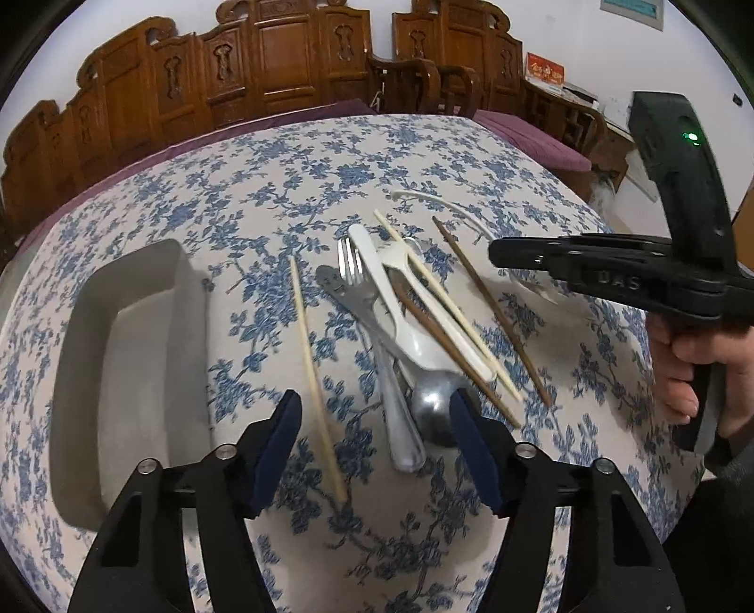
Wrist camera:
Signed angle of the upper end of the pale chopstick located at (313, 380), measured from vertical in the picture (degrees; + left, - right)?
12

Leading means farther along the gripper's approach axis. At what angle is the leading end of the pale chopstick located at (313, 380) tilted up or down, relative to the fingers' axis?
Up by 42 degrees

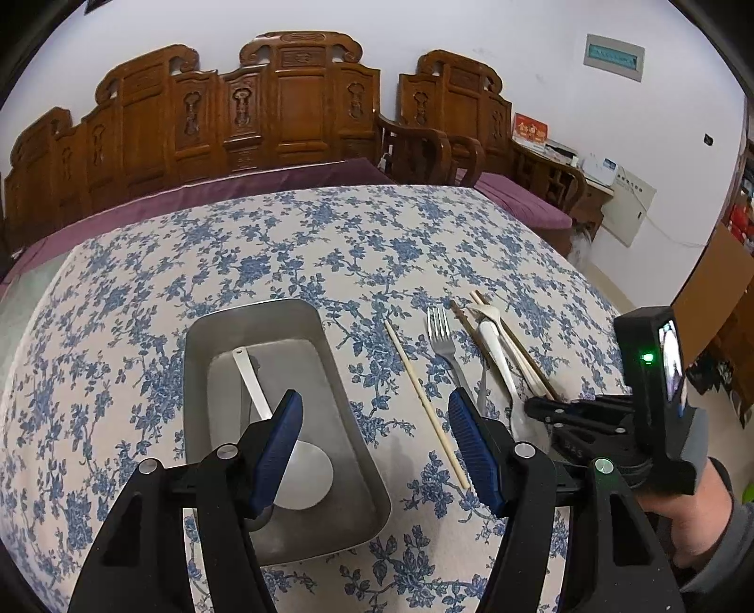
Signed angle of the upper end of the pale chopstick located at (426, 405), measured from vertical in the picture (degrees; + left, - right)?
26

